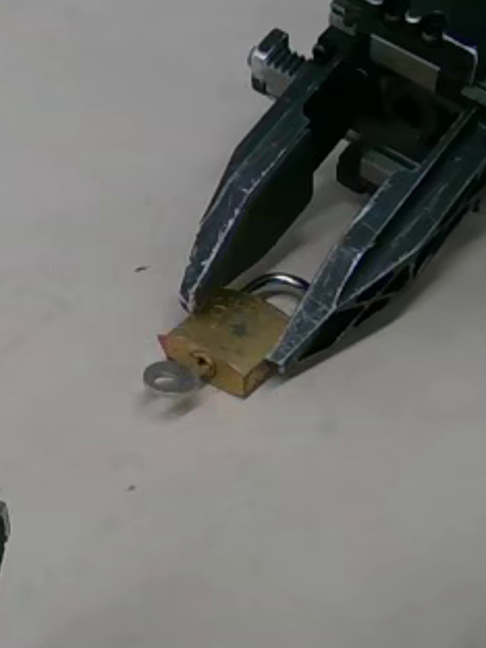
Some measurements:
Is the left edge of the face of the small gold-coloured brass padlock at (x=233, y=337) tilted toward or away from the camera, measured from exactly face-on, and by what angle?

7° toward the camera

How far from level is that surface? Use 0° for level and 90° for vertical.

6°

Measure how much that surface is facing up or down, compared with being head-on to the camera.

49° up

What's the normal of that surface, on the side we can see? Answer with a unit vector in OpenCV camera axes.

(0.09, -0.76, -0.65)

